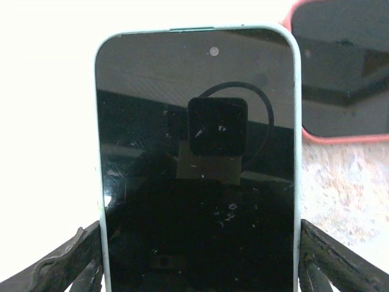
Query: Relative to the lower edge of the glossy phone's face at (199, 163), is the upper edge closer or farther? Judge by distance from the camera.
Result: Closer.
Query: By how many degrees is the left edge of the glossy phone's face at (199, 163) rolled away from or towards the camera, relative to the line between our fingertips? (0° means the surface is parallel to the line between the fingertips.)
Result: 2° away.
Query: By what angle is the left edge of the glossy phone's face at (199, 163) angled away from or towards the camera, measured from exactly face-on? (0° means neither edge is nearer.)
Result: 2° away.
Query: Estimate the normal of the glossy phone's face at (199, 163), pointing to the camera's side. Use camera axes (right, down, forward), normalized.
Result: (-0.06, 0.07, -1.00)
